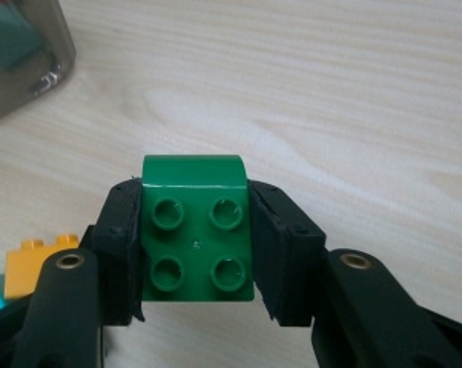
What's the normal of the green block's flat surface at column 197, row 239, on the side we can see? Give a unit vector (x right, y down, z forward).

[0.20, -0.11, -0.97]

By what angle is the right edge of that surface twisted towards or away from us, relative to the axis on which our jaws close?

0 degrees

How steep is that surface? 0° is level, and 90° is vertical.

17 degrees

